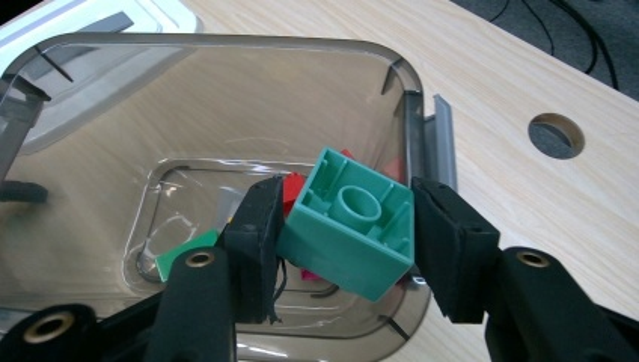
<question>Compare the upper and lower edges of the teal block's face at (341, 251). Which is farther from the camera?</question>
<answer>The lower edge.</answer>
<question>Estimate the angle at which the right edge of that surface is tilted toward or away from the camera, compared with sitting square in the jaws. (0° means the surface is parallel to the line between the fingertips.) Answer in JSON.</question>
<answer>{"direction": "toward", "degrees": 17}</answer>
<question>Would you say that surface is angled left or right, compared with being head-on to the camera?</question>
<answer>Left.</answer>
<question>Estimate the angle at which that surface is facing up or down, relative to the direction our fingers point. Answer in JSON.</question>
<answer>{"direction": "down", "degrees": 14}</answer>
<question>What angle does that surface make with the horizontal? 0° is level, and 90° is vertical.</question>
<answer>56°.</answer>
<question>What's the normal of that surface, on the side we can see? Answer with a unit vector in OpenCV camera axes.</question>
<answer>(-0.29, 0.50, -0.81)</answer>
